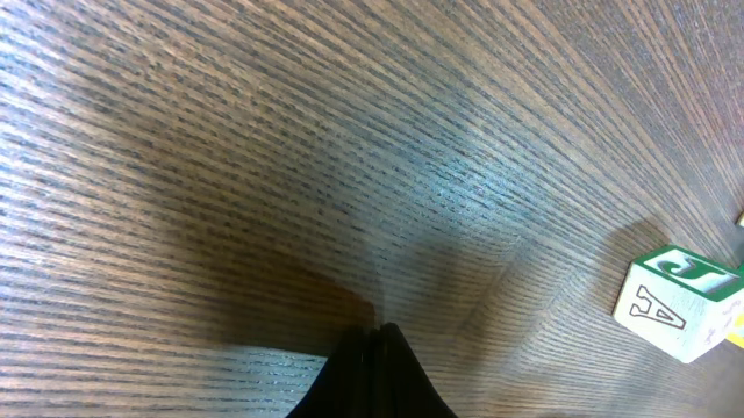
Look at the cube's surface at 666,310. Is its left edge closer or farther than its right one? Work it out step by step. Normal (right, down, forward): [-0.89, 0.21, -0.41]
Result: Farther
